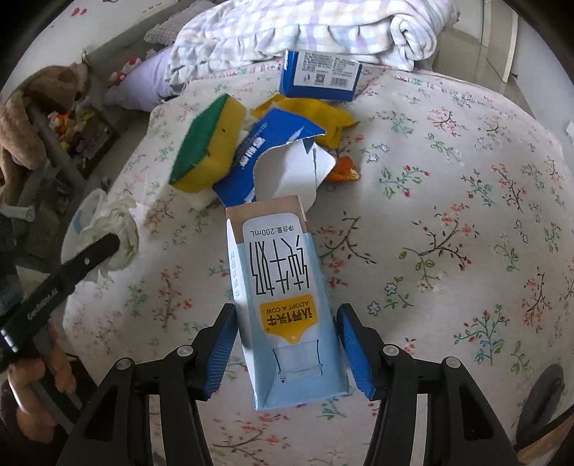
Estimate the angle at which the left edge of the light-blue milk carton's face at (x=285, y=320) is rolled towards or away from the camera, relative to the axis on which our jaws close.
1 deg towards

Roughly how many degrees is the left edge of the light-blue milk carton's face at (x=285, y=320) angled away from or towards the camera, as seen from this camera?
0 deg

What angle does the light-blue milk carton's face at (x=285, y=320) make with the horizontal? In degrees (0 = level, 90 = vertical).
14 deg

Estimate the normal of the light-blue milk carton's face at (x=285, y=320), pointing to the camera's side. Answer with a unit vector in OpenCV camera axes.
[0.01, -0.41, -0.91]

